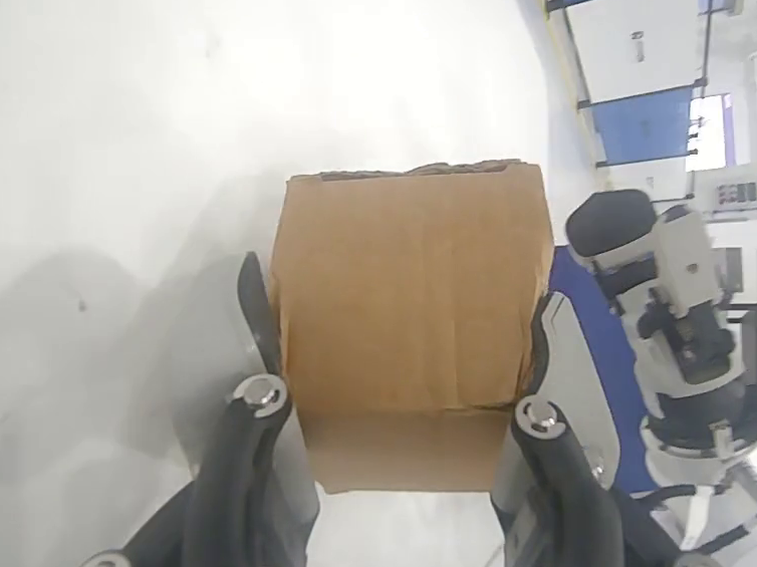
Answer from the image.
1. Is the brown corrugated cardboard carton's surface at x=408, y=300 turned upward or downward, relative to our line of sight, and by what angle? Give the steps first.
Normal (right, down, forward): (-0.06, -0.35, -0.93)
Result: upward by 19°
